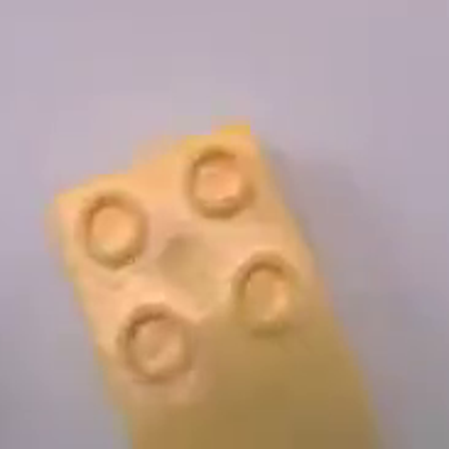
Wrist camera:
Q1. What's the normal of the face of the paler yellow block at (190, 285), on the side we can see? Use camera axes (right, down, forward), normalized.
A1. [0.01, -0.11, -0.99]

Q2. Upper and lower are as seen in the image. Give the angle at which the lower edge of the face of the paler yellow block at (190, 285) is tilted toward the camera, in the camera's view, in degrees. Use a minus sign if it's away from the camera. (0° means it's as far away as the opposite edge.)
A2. 3

